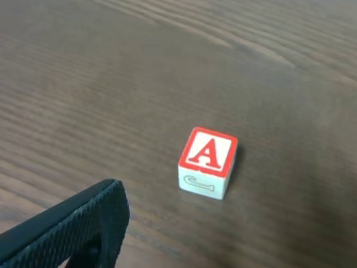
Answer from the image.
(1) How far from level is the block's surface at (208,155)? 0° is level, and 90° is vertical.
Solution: 2 deg
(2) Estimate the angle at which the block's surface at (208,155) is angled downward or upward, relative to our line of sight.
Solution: up by 30 deg
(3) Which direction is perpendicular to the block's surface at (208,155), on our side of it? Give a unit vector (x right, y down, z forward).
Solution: (-0.08, -0.55, -0.83)
